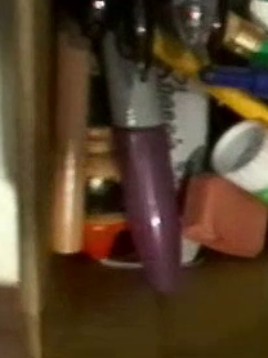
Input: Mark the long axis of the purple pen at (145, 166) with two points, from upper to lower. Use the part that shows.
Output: (123, 34) and (166, 293)
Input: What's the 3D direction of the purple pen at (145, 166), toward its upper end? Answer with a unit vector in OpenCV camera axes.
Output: (-0.10, -0.96, -0.27)
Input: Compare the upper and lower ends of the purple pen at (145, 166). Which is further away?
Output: Lower
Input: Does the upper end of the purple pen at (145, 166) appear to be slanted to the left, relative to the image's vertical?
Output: Yes
